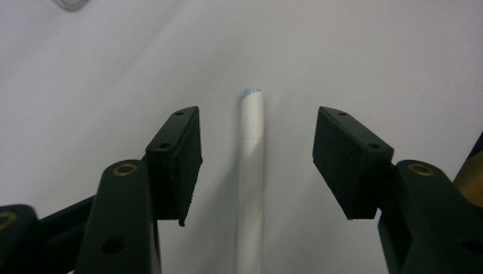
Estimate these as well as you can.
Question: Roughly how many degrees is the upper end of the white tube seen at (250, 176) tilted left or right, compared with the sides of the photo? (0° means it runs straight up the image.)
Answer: 1° right.

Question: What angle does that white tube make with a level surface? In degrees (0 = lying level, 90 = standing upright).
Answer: 2°.

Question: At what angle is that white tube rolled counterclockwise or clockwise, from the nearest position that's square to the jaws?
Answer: 1° clockwise.

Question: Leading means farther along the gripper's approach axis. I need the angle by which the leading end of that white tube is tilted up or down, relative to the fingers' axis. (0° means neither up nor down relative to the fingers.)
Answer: 65° up.

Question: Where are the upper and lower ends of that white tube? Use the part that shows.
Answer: (252, 88) and (248, 273)

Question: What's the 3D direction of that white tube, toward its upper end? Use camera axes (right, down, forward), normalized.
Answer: (0.02, -0.99, 0.13)

